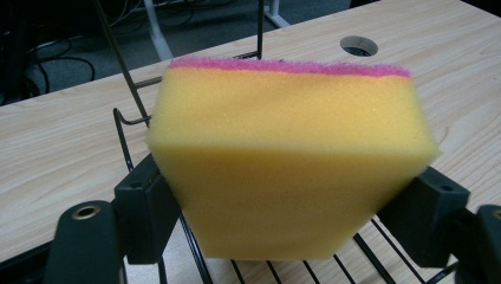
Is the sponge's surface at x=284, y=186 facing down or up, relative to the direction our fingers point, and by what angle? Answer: 36° down
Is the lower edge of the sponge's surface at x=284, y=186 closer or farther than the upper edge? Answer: farther
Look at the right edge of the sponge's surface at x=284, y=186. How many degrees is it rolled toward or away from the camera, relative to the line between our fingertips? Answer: 1° toward the camera
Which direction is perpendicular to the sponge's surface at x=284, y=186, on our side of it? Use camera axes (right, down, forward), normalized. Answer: [-0.02, 0.80, -0.60]
